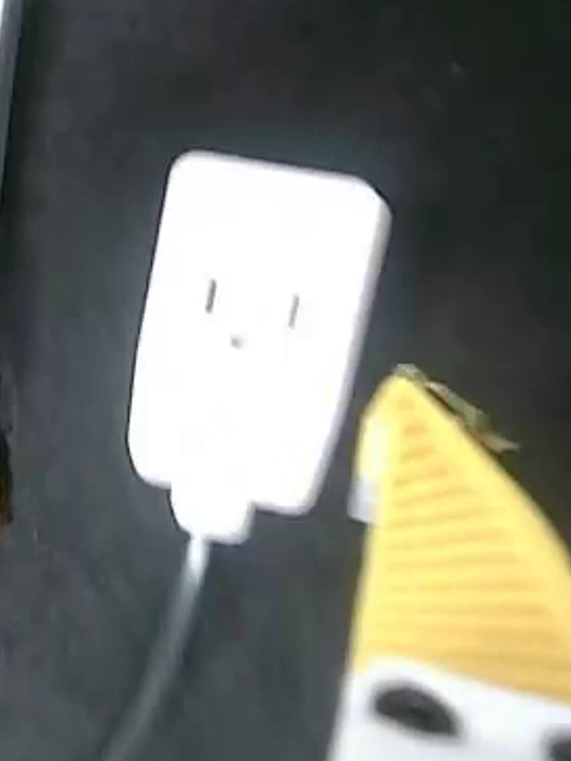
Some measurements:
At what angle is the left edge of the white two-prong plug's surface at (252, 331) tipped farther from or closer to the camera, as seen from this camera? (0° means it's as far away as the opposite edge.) 6° farther from the camera
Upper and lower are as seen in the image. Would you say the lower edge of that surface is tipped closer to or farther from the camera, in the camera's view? farther from the camera
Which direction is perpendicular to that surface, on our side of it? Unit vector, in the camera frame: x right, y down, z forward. (-0.06, 0.27, -0.96)
